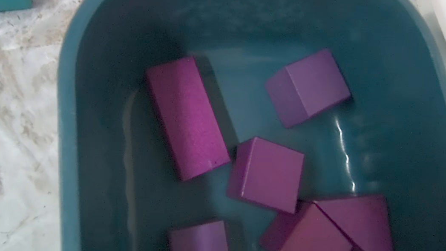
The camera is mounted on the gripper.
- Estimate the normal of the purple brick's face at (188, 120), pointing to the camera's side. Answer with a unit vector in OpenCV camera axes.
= [0.23, -0.18, -0.96]
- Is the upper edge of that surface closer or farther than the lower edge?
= farther
